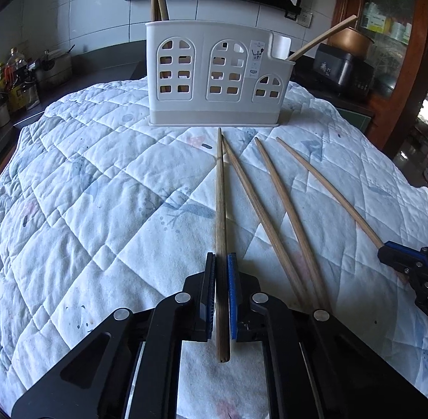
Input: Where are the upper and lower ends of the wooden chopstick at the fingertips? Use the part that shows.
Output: (219, 128) and (223, 362)
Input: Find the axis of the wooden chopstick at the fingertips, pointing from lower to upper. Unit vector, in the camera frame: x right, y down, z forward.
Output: x=0.01, y=-0.77, z=0.64
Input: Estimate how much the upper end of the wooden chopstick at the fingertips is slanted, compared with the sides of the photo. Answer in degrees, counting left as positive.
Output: 1
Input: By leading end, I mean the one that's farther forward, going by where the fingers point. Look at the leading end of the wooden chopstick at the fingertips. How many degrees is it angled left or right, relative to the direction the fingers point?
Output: 1° left
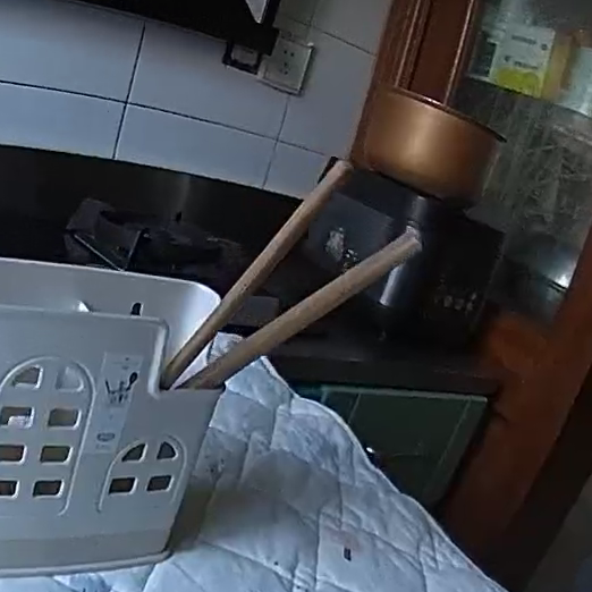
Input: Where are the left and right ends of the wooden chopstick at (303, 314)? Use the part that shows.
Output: (186, 392) and (420, 237)
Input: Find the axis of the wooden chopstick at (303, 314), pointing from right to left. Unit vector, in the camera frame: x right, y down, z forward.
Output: x=-0.81, y=0.55, z=0.21
